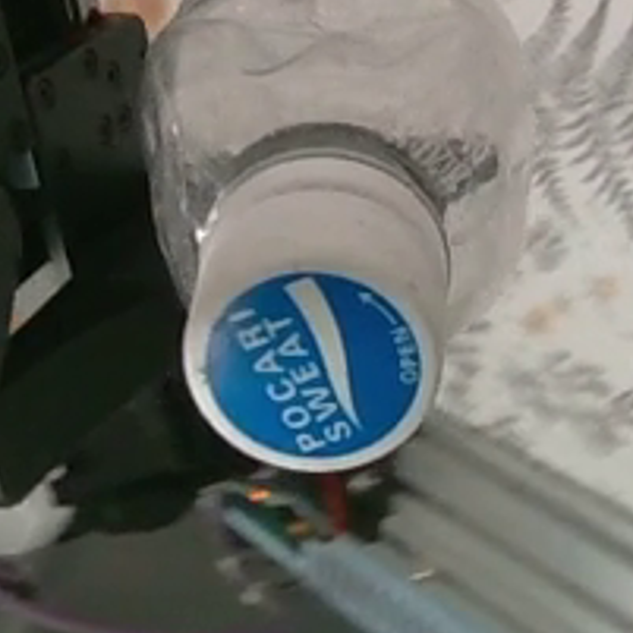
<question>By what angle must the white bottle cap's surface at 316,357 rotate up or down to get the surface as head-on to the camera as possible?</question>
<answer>Turn it 32° up</answer>
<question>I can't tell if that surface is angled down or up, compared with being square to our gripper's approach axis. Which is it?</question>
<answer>Up</answer>
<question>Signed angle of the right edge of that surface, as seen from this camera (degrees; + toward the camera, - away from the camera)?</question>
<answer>7</answer>
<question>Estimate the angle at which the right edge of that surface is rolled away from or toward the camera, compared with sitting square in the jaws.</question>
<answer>4° toward</answer>
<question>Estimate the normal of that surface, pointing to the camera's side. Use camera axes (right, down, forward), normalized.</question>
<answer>x=-0.10, y=0.50, z=-0.86</answer>
